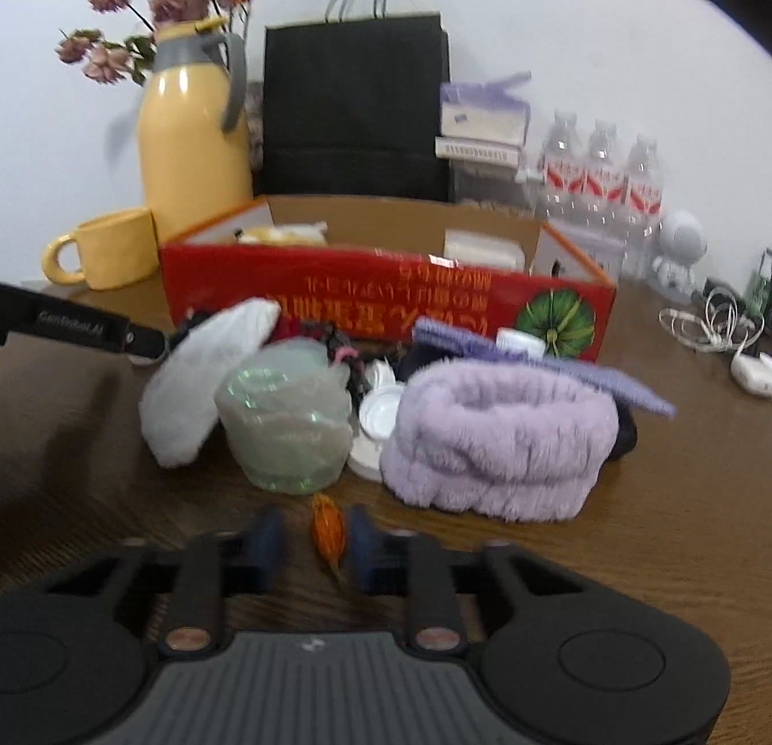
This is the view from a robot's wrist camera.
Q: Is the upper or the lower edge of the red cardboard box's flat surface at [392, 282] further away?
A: the lower edge
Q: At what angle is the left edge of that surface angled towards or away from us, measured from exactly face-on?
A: 6 degrees away from us
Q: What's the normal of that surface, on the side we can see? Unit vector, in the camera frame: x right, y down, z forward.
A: [-0.12, 0.50, -0.85]
